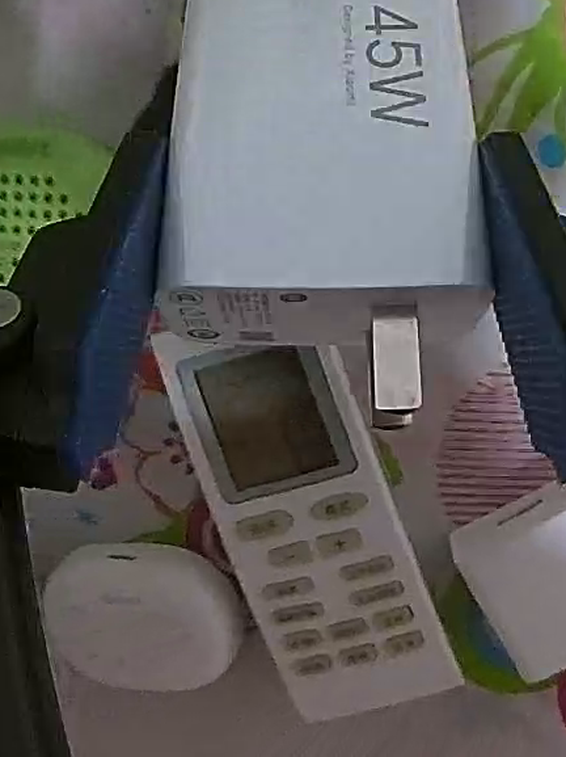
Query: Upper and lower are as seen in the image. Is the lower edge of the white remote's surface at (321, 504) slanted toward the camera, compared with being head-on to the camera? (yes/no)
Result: No.
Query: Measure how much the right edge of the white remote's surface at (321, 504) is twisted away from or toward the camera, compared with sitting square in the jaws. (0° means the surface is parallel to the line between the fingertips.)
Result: 5° toward.
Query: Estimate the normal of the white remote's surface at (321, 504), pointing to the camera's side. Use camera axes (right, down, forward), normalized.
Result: x=-0.13, y=0.14, z=-0.98
